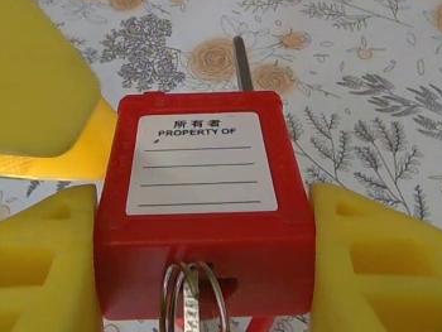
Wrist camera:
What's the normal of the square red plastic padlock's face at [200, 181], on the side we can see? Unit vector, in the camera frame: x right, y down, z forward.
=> [-0.01, -0.75, -0.66]
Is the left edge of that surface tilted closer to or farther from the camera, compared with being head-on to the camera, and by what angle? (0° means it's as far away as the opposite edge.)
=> Farther from the camera by 2 degrees.
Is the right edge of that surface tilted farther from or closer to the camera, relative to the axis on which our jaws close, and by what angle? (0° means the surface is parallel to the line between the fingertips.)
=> Closer to the camera by 1 degree.
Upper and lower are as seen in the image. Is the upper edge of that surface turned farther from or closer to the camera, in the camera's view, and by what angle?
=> Farther from the camera by 47 degrees.
